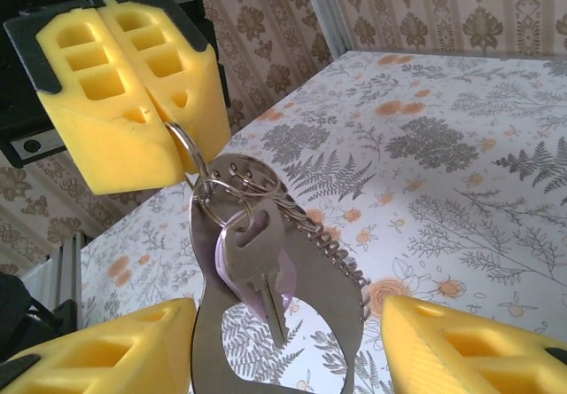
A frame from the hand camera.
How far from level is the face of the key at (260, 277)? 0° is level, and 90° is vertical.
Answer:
90 degrees
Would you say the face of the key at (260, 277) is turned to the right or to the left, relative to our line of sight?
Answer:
right
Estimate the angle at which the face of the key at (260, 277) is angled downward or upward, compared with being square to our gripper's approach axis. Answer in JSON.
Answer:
{"direction": "up", "degrees": 8}
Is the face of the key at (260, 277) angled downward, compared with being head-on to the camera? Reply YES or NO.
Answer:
YES
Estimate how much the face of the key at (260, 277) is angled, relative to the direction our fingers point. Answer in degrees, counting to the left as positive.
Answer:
-37
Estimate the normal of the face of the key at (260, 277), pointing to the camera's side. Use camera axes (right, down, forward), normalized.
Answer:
x=0.60, y=0.26, z=-0.75
